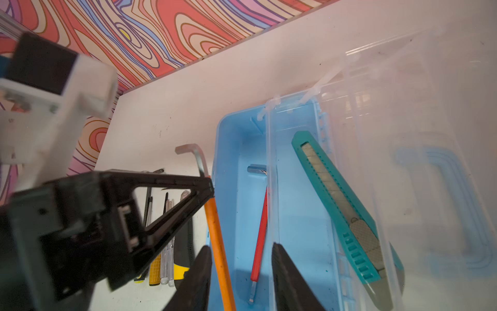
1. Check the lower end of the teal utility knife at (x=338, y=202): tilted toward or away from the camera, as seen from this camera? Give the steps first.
Ends: lower (x=396, y=309); upper (x=300, y=130)
Axis, upper to lower (right, down, forward): (0.28, 0.82, -0.50)
Result: toward
